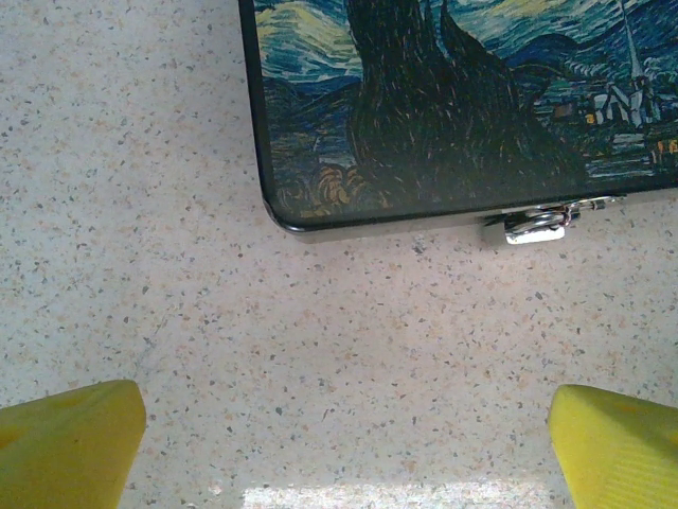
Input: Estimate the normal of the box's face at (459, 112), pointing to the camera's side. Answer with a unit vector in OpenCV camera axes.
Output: x=0.04, y=-0.06, z=-1.00
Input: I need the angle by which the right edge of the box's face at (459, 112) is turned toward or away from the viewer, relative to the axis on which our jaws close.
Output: Away by 3°.
